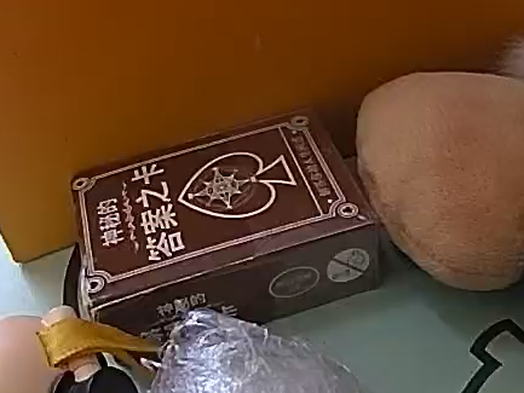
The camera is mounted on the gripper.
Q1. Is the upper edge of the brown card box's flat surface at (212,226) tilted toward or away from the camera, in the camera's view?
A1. Away from the camera.

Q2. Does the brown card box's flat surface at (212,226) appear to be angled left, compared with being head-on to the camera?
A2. Yes.

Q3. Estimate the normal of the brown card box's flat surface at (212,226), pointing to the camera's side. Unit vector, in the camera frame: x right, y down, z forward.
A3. x=-0.10, y=-0.73, z=-0.68

